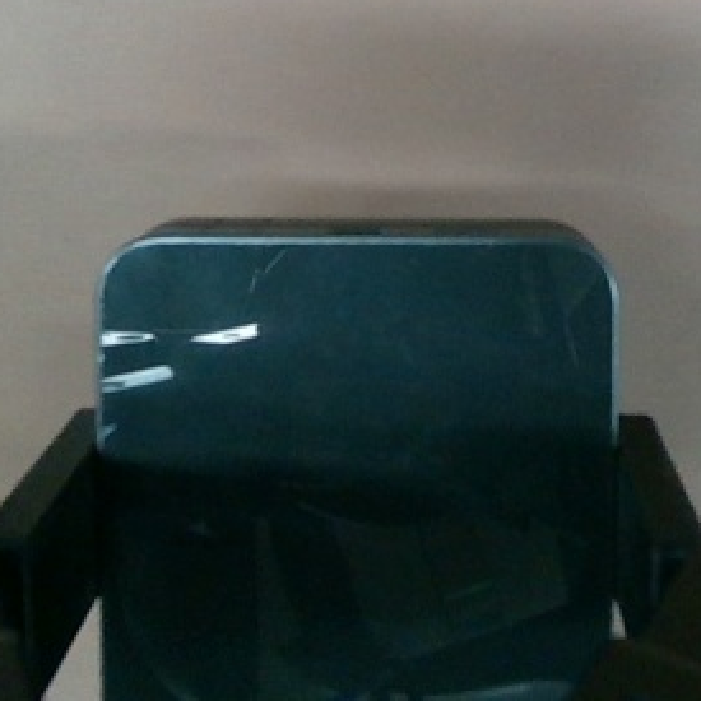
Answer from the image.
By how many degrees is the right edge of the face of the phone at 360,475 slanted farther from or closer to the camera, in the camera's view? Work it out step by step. Normal (right, down, forward): (-0.01, 0.26, -0.97)
Result: 0°
